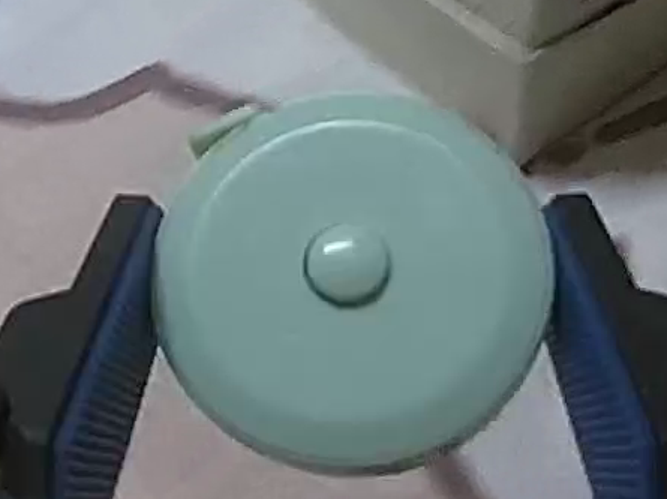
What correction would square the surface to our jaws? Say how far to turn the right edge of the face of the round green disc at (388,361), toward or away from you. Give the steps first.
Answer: Normal (right, down, forward): x=-0.06, y=-0.34, z=-0.94
Line between the fingertips: x=1.00, y=0.00, z=0.00
Result: turn it away from me by 4 degrees
